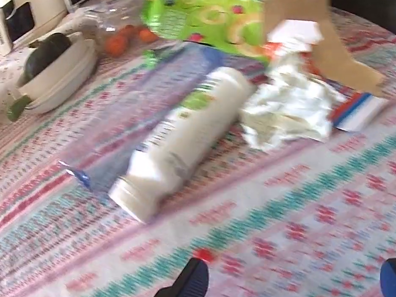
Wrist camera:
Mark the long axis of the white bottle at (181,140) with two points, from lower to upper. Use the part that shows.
(126,211) and (243,75)
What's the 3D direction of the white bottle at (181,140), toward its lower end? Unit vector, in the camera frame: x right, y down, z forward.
[-0.61, 0.73, -0.32]
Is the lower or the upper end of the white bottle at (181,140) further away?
Upper.
